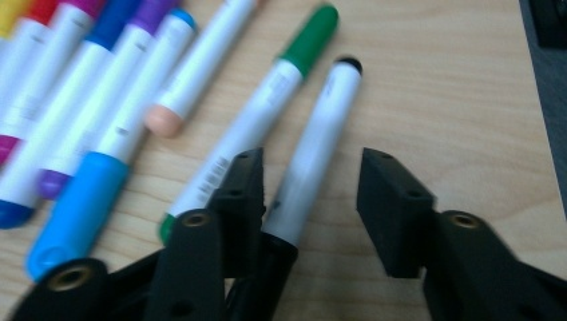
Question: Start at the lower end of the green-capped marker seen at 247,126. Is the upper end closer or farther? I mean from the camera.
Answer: farther

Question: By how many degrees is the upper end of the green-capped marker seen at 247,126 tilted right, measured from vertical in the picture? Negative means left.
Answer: 37

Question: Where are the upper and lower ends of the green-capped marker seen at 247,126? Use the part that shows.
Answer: 336,9 and 161,240

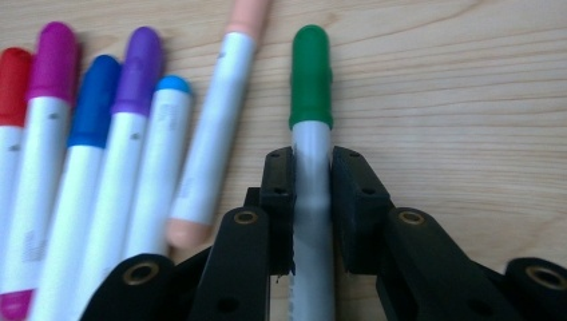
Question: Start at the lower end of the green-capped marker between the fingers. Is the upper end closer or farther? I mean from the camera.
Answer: farther

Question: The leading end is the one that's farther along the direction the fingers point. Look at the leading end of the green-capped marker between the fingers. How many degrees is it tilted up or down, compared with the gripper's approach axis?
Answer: up by 55°

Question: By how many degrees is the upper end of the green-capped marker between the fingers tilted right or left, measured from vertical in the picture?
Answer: 0°

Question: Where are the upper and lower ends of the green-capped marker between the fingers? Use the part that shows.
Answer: 310,24 and 311,129

